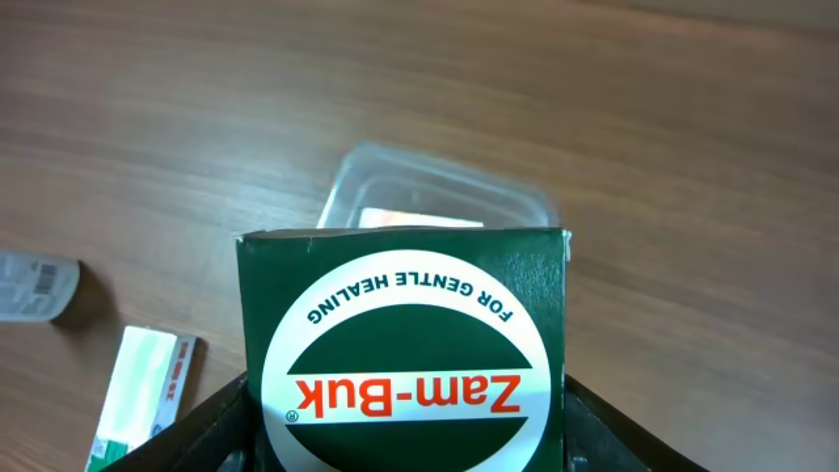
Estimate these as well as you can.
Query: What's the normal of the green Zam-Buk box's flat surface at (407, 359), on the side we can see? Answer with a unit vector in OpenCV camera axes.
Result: x=0.04, y=0.02, z=-1.00
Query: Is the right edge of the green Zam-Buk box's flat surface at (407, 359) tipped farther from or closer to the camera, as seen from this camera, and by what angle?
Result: farther from the camera by 1 degree
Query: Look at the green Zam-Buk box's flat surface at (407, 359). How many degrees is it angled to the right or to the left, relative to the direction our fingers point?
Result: to the right by 2 degrees
